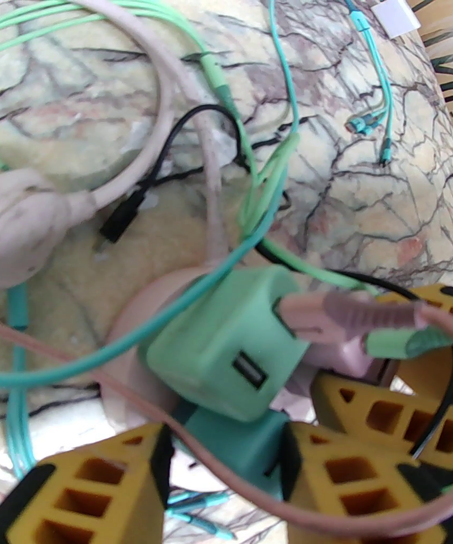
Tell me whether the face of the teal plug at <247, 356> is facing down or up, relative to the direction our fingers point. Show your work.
Normal (right, down, forward): x=0.53, y=-0.07, z=-0.84
Fingers: x=-0.04, y=-0.48, z=0.88
Result: up
